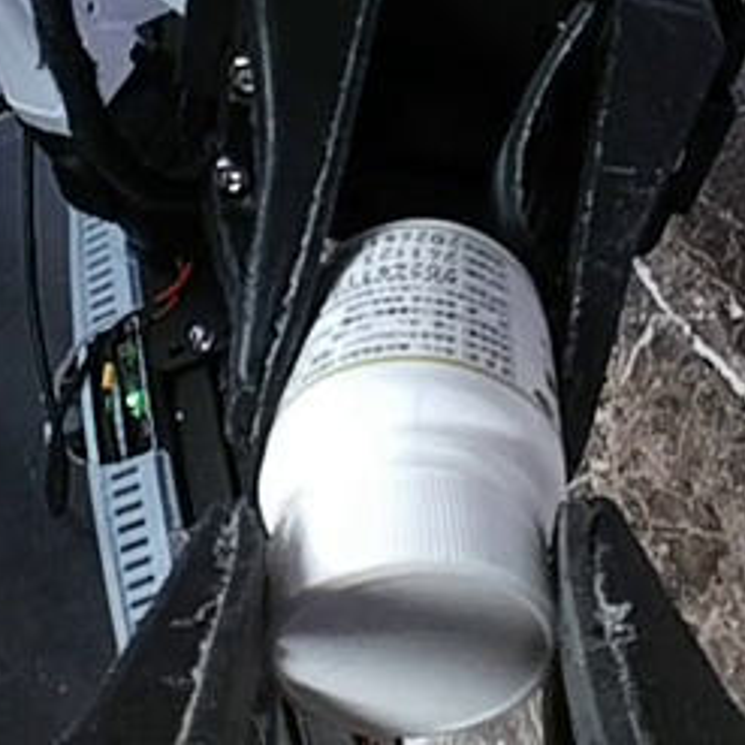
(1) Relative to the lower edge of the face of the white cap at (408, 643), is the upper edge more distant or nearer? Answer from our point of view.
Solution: nearer
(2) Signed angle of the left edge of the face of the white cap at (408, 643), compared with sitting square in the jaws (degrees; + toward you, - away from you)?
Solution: 1
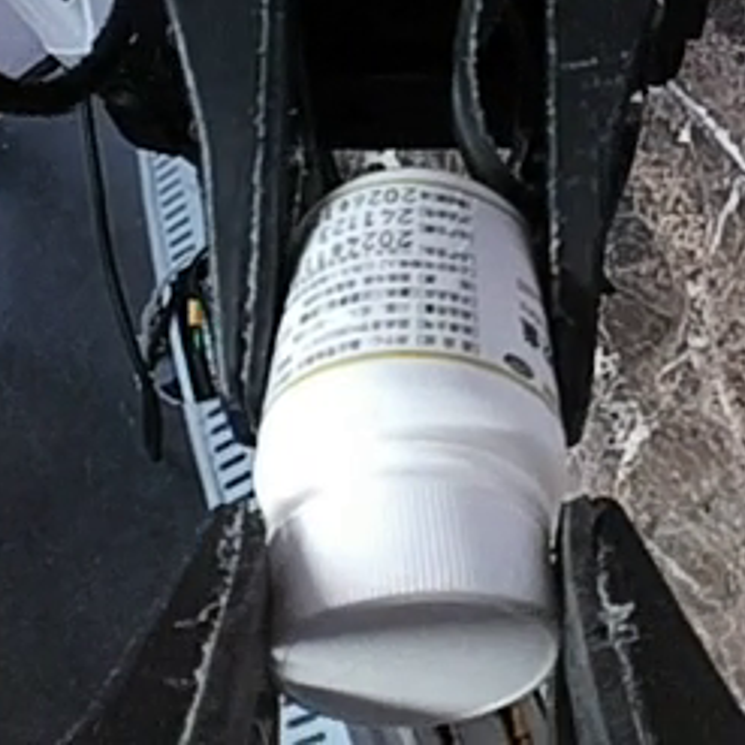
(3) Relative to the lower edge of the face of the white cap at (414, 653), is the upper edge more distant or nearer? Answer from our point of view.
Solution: nearer
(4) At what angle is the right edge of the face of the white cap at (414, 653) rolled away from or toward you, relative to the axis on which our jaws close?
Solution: 2 degrees away
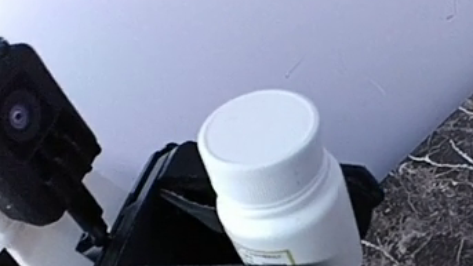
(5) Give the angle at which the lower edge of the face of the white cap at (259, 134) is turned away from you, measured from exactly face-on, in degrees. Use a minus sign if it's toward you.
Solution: -44
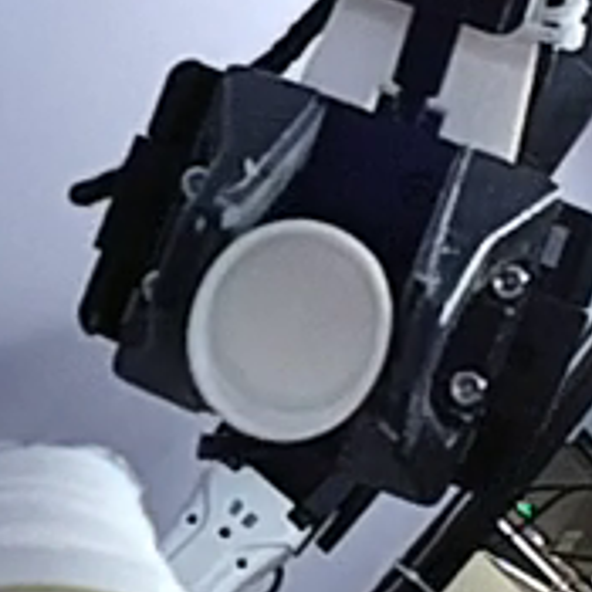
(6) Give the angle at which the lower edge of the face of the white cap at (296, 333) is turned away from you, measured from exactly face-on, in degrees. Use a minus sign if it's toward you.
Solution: 16
